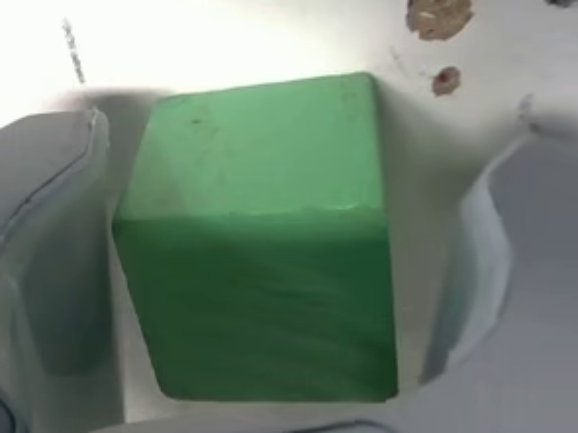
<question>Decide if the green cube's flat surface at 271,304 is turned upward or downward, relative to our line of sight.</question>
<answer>down</answer>
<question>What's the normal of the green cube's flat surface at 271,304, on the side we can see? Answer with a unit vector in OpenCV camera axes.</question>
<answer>(-0.05, 0.57, -0.82)</answer>
